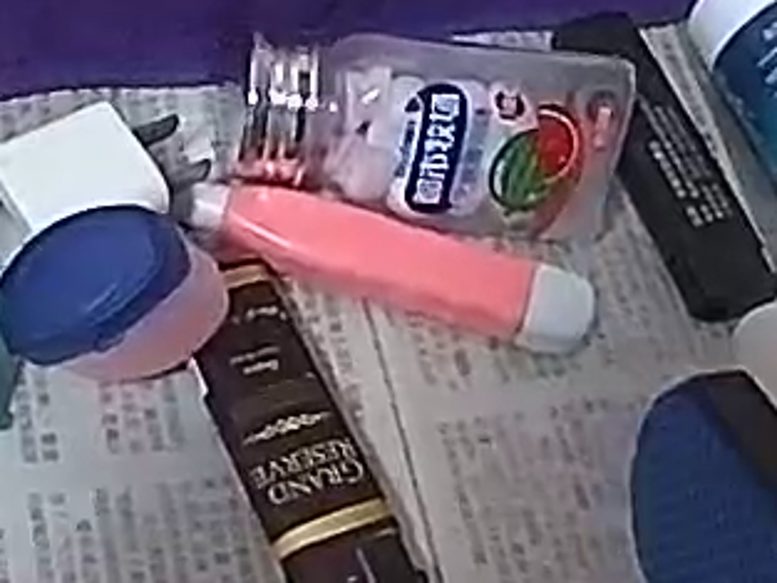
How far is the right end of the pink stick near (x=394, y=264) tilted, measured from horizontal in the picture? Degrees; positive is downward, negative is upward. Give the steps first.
Ends: right (x=592, y=324); left (x=196, y=201)
Result: 17

